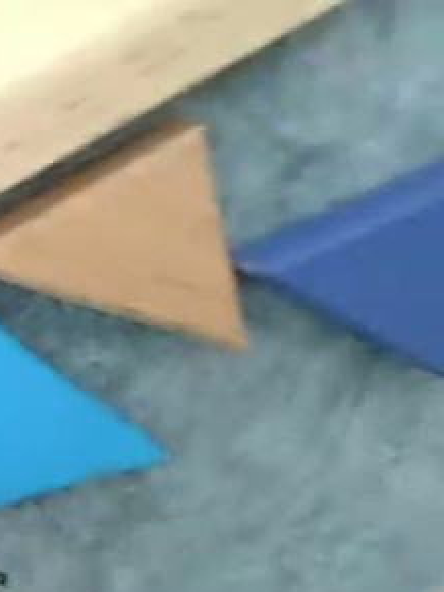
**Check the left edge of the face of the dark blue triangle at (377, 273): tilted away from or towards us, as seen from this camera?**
towards

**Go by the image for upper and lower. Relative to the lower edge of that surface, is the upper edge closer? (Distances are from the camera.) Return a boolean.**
true

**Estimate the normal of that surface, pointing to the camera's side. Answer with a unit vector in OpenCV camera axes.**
[0.59, 0.26, -0.76]

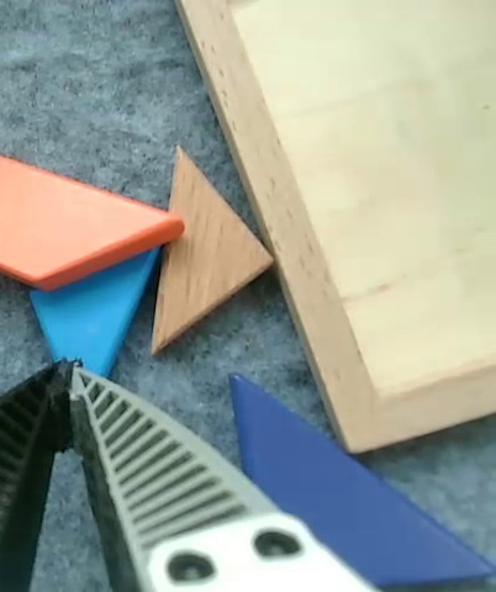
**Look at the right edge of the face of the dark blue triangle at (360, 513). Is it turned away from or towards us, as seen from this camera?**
away

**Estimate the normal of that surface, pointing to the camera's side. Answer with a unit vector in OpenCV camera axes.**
[0.13, -0.24, -0.96]

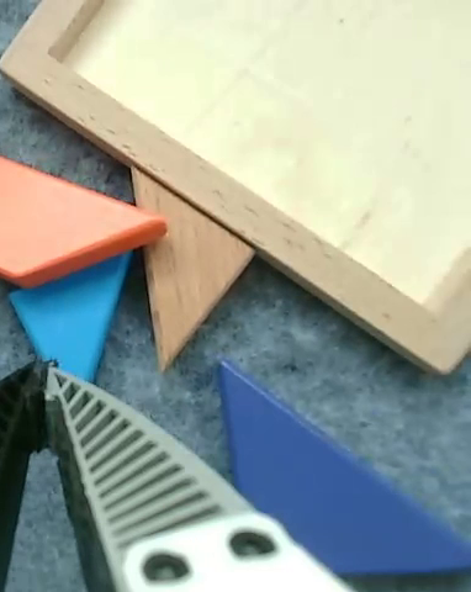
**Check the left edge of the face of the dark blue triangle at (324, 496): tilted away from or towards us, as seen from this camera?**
towards

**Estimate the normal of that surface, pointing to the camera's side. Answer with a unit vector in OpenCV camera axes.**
[0.09, -0.12, -0.99]

